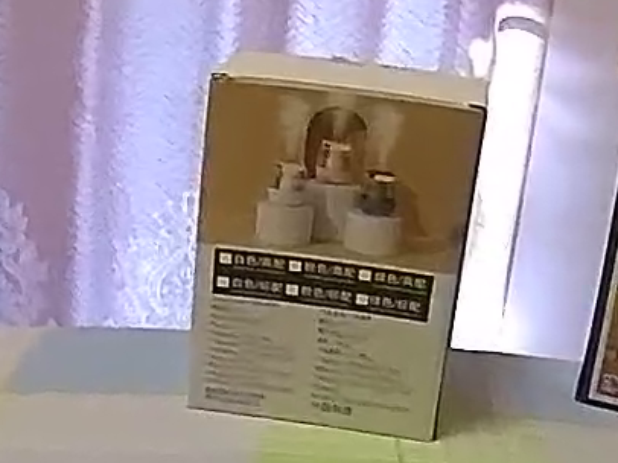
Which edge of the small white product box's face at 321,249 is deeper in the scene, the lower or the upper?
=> lower
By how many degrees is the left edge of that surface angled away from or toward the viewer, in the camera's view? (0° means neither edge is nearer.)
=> 8 degrees away
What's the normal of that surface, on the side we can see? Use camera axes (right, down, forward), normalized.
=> (-0.15, 0.20, -0.97)
